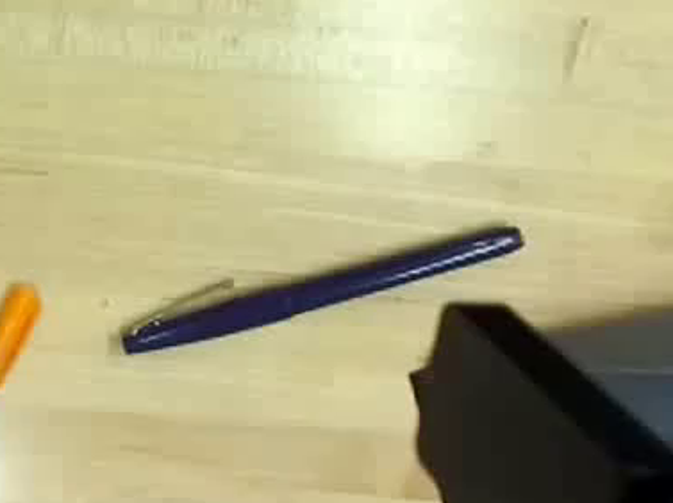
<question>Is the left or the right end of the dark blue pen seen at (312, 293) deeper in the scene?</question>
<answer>The right end.</answer>
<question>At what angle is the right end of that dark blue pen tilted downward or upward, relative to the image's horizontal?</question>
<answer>Upward by 15 degrees.</answer>
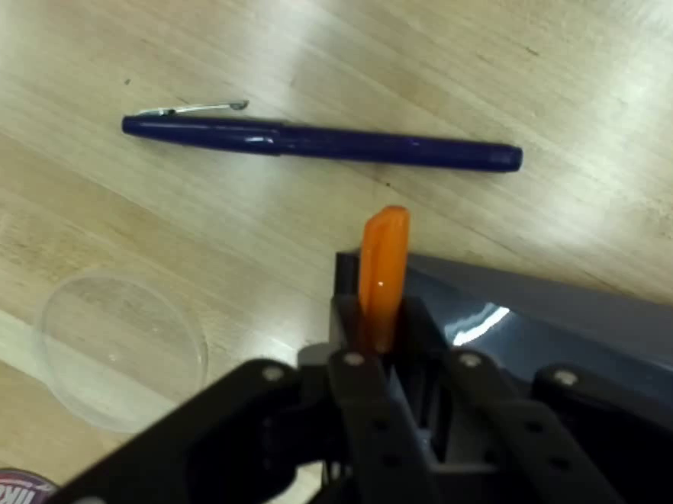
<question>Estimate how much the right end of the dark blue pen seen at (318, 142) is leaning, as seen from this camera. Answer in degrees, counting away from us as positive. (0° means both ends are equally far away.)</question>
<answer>-4</answer>
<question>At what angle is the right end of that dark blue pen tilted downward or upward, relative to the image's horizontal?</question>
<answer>Downward by 5 degrees.</answer>
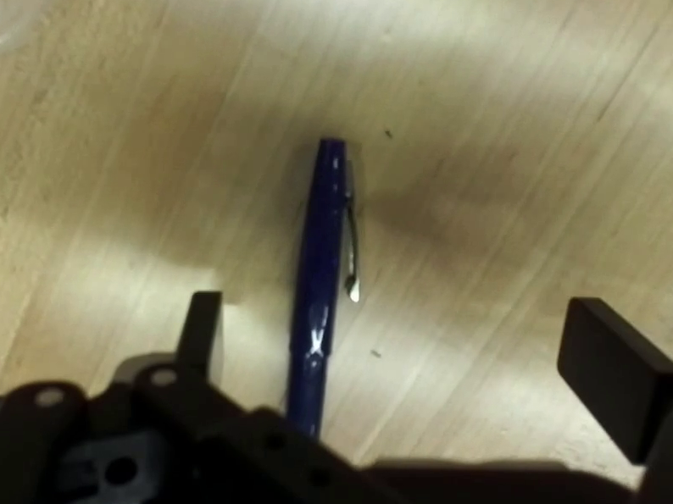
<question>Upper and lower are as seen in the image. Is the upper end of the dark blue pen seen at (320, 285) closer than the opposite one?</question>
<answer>Yes.</answer>
